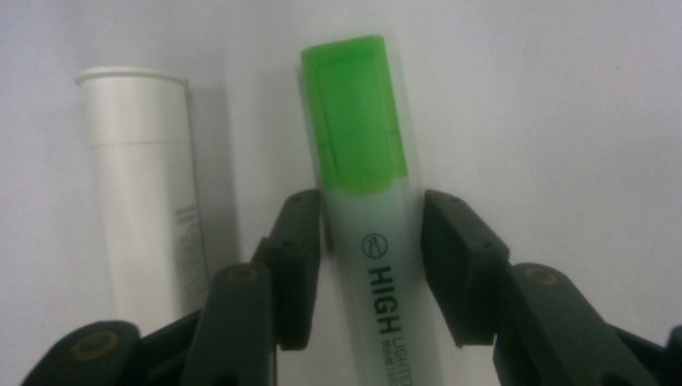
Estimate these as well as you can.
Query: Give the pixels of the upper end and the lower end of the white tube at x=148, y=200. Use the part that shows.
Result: x=133, y=67 and x=162, y=329
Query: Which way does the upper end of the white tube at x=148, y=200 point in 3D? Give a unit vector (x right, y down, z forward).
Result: (-0.05, -0.99, -0.10)
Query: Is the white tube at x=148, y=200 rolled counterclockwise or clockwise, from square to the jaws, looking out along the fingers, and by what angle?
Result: counterclockwise by 4°
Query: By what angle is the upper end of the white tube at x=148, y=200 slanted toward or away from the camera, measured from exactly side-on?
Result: toward the camera by 5°
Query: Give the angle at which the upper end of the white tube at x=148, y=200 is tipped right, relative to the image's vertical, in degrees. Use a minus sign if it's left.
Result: -6
